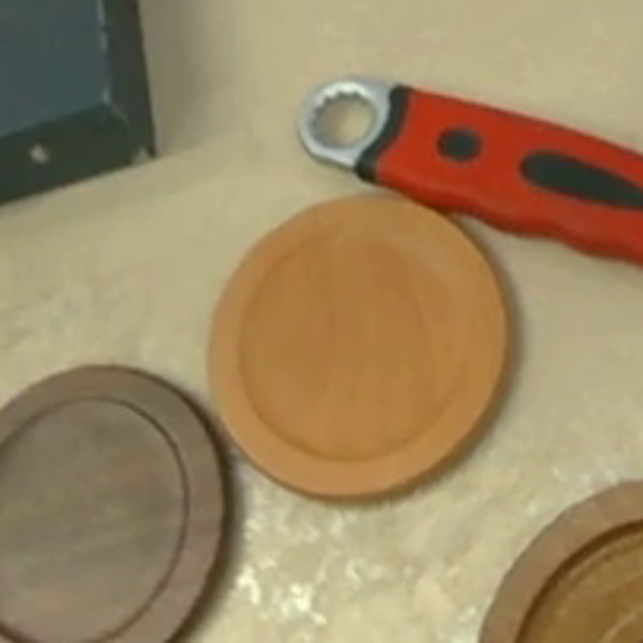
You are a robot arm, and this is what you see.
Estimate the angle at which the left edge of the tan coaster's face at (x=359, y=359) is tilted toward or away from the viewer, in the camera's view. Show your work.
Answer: Normal (right, down, forward): x=-0.27, y=-0.36, z=-0.89
Result: 15 degrees away from the viewer.
